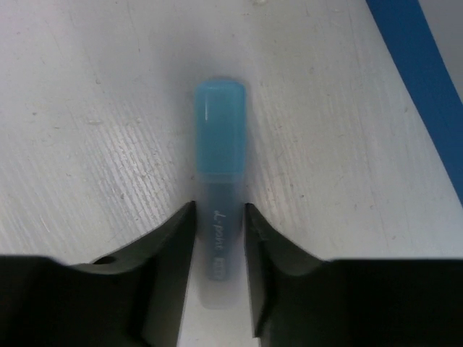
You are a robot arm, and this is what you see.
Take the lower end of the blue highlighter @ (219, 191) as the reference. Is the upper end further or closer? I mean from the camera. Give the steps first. Ends: upper (218, 79); lower (219, 307)
Axis, lower to upper (right, down, forward): [0.01, -0.97, -0.23]
Result: closer
